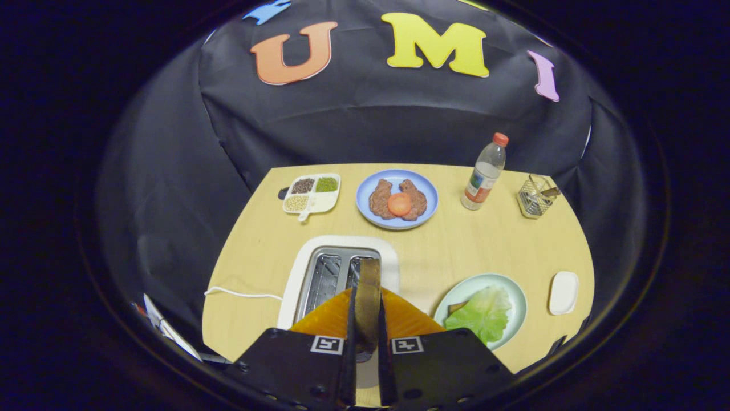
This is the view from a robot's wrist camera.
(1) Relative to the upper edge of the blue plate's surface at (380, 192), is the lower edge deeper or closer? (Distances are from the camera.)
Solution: Closer.
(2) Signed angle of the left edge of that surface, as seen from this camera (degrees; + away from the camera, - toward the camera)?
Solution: 4
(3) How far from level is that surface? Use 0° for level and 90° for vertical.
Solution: 1 deg.
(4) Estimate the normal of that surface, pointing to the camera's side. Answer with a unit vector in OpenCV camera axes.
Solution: x=-0.12, y=-0.63, z=-0.76
